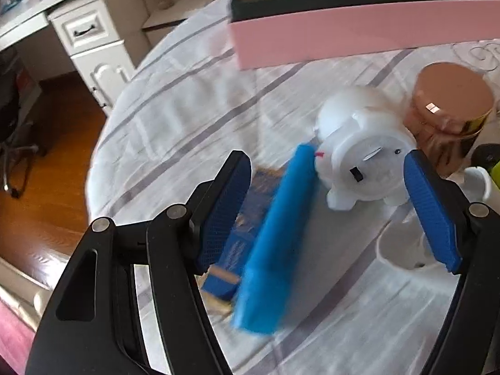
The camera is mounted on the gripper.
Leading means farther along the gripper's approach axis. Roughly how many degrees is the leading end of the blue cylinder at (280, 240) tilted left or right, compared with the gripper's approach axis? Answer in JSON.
{"direction": "right", "degrees": 13}
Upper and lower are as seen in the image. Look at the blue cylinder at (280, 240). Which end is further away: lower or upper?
The upper end
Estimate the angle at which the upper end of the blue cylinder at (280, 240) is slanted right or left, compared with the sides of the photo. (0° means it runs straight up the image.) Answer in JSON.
{"direction": "right", "degrees": 18}
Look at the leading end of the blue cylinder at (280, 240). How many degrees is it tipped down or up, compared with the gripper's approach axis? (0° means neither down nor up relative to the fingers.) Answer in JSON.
{"direction": "up", "degrees": 23}
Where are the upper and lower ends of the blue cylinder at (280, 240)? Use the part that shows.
(310, 145) and (250, 332)
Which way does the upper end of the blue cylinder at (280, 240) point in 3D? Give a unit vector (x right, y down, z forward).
[0.36, -0.83, 0.42]
